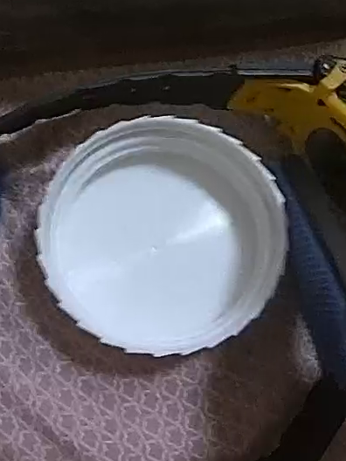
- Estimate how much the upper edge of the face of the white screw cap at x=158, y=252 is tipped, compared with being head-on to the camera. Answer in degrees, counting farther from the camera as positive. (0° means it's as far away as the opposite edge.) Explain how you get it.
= Normal (right, down, forward): [0.11, -0.15, -0.98]
Result: 6
